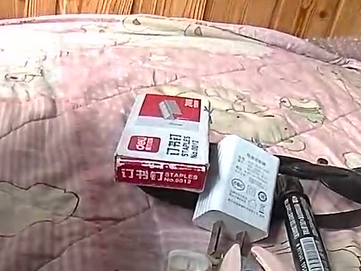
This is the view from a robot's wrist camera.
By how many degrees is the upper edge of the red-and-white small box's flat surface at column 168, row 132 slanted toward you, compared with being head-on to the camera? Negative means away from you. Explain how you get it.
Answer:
Normal (right, down, forward): (0.11, -0.86, -0.49)
Result: -61
